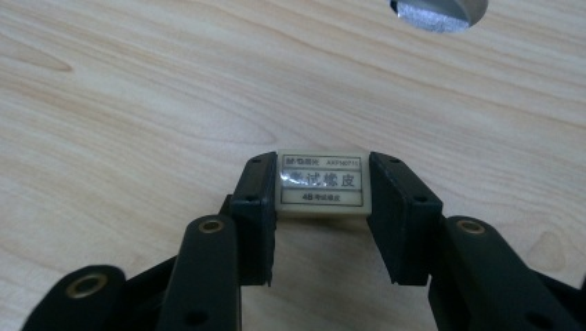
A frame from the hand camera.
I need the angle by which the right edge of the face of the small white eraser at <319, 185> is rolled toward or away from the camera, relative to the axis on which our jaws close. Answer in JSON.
{"direction": "none", "degrees": 0}

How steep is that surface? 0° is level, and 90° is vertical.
1 degree

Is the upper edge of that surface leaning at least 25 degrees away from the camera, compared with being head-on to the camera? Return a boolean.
false

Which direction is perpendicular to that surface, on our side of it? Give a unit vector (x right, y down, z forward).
[0.00, -0.35, -0.94]

